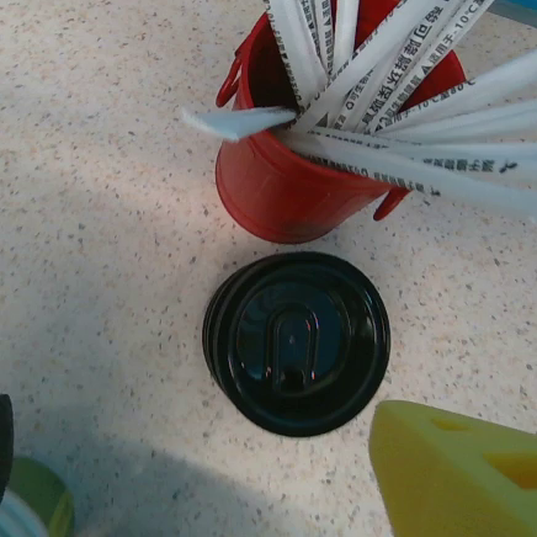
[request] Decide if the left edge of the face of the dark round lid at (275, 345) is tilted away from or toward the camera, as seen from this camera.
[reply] Toward the camera.
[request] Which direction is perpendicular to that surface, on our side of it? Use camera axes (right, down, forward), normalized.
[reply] [0.35, 0.02, -0.94]
